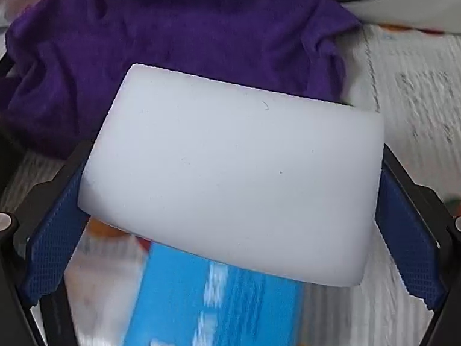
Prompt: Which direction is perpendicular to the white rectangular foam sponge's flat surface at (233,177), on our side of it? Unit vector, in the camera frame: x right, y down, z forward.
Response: [-0.04, -0.22, -0.97]

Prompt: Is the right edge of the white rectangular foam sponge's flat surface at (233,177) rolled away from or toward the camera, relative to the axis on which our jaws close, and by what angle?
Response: toward by 2 deg

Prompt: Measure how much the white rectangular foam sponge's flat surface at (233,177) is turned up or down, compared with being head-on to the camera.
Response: up by 12 deg

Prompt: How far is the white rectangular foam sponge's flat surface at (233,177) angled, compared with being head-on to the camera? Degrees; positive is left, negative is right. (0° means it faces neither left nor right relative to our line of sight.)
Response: 2

